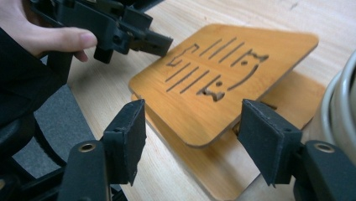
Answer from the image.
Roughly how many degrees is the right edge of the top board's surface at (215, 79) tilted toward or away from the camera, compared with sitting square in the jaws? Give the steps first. Normal (right, down, forward): (-0.37, -0.67, -0.64)
Line between the fingertips: (1.00, 0.01, 0.01)
Result: 22° toward the camera
